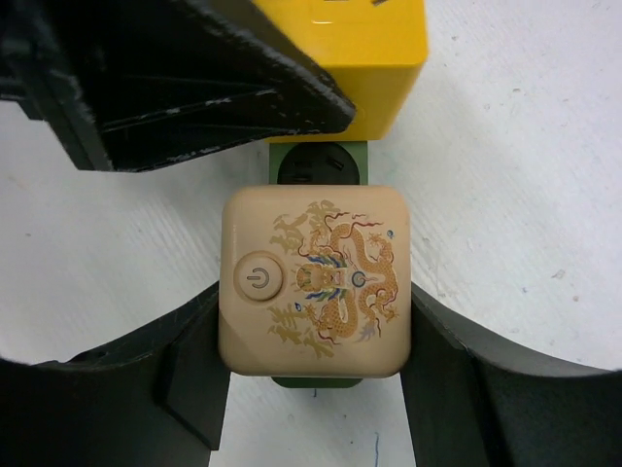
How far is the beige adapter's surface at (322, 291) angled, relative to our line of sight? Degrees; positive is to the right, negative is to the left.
1
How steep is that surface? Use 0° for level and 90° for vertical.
2°
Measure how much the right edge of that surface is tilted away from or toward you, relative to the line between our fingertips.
1° away
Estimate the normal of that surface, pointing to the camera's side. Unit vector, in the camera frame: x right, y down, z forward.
[0.00, -0.07, -1.00]
